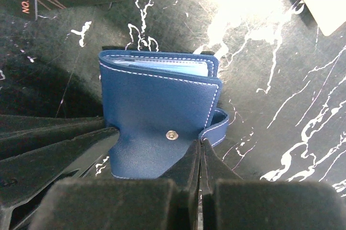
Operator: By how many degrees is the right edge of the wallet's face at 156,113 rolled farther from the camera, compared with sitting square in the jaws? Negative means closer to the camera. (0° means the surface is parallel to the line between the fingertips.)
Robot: 2
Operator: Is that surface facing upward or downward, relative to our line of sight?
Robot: Down
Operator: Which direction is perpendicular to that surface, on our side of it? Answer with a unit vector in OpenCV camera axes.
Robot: (-0.07, 0.57, -0.82)
